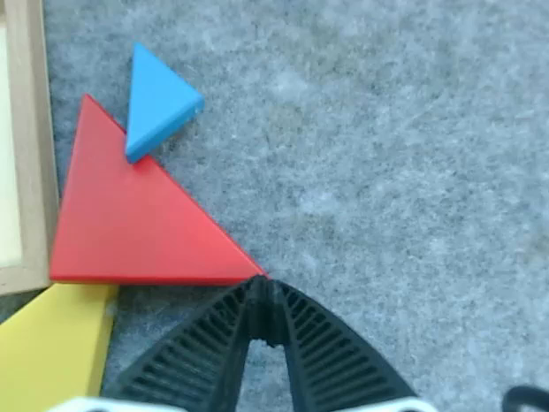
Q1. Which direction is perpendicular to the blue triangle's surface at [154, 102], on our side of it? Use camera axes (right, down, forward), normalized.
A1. (0.01, -0.31, -0.95)

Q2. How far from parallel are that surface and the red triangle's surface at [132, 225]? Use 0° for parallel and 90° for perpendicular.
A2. 1°

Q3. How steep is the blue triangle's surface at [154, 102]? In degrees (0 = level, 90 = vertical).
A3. 13°

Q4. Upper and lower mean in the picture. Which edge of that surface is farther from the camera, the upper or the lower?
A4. The upper edge

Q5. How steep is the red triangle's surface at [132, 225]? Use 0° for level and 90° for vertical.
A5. 12°

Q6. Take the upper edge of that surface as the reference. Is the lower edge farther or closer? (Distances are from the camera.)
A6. Closer

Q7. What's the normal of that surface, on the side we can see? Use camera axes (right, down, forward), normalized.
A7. (0.00, -0.31, -0.95)

